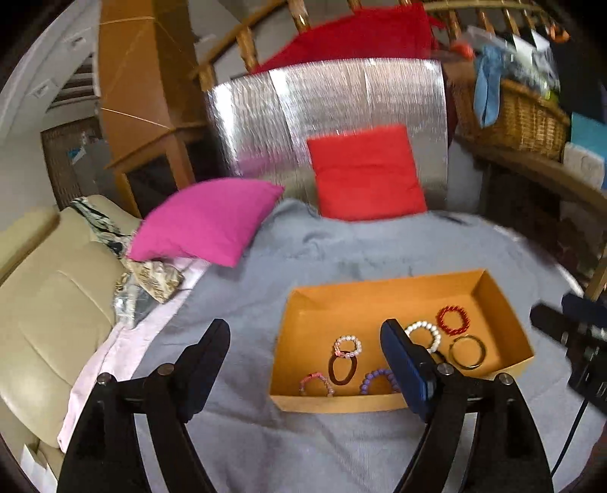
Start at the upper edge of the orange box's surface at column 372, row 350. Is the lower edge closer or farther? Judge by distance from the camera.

Closer

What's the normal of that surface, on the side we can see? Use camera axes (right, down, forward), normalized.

(-0.20, -0.85, -0.48)

